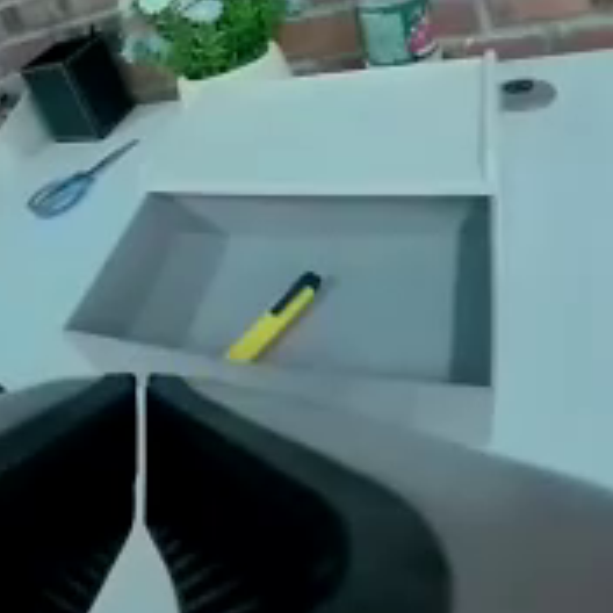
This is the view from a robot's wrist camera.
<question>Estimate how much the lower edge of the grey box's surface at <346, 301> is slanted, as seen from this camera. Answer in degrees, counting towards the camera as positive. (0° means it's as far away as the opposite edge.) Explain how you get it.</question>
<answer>Normal (right, down, forward): (-0.22, -0.59, -0.78)
Result: 37</answer>
